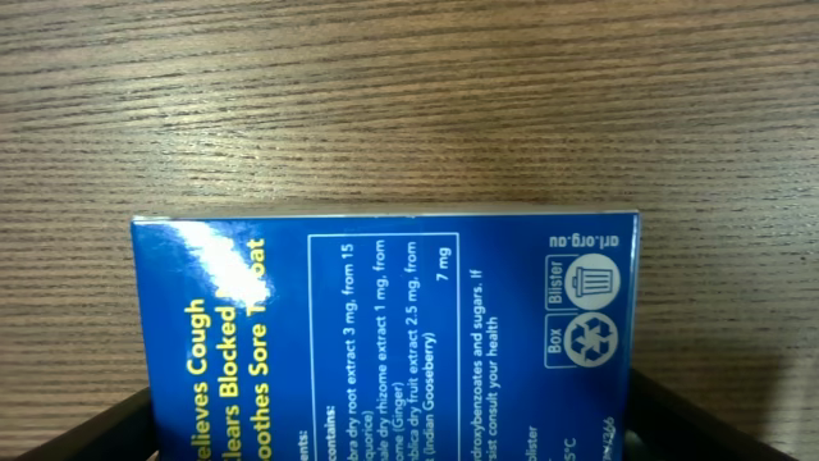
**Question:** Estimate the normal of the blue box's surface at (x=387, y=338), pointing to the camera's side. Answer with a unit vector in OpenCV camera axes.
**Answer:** (-0.01, 0.10, -0.99)

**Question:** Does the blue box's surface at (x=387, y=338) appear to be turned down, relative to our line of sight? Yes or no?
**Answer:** Yes

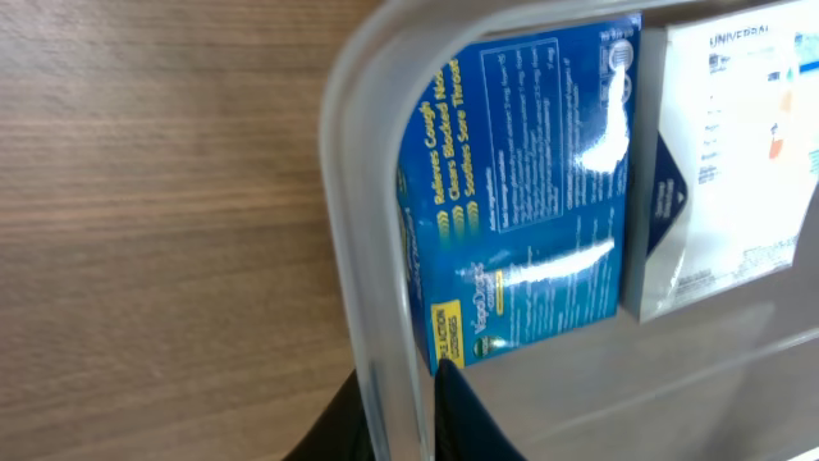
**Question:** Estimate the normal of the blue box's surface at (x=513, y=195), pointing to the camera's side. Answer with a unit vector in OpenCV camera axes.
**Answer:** (0.28, 0.31, -0.91)

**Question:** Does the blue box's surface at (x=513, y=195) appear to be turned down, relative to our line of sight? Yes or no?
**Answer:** Yes

